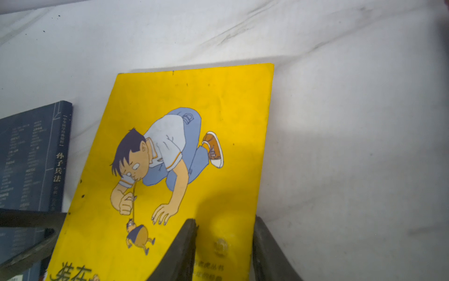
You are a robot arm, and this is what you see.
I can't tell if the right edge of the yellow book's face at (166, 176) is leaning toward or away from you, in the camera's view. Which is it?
Toward.
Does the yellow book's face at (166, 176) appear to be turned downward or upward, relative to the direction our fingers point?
Up.
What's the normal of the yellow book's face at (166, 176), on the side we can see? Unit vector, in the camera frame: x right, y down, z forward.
(-0.27, -0.23, -0.93)
